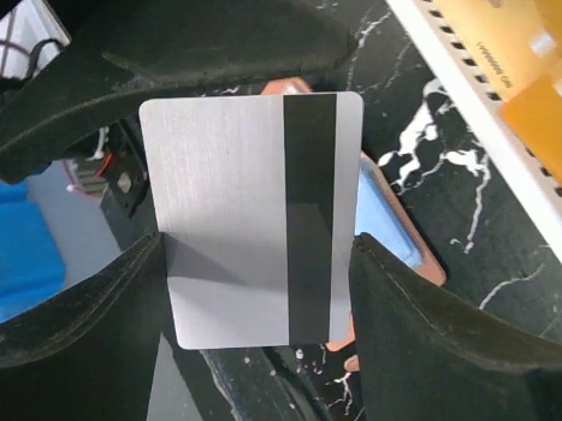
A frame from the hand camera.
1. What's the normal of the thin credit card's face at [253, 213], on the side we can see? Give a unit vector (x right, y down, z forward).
x=0.06, y=0.54, z=-0.84
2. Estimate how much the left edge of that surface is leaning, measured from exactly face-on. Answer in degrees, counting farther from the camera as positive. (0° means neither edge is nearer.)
-1
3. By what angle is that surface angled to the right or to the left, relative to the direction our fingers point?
1 degree to the right.
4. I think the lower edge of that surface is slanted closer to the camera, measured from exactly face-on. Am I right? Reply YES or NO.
NO
